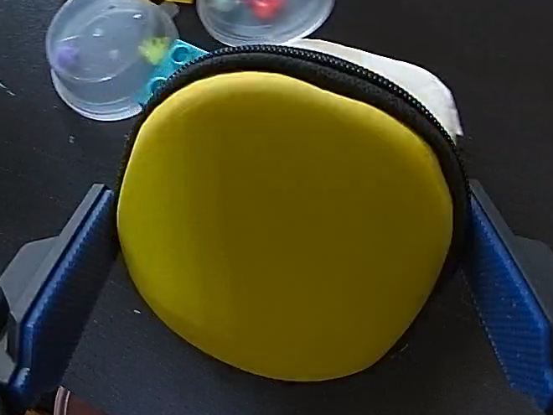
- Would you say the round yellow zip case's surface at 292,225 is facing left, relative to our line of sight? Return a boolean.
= true
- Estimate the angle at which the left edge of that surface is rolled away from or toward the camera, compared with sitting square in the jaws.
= 10° away
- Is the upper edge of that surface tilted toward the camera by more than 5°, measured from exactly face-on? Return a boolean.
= true
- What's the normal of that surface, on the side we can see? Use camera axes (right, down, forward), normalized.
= (-0.18, 0.30, -0.94)
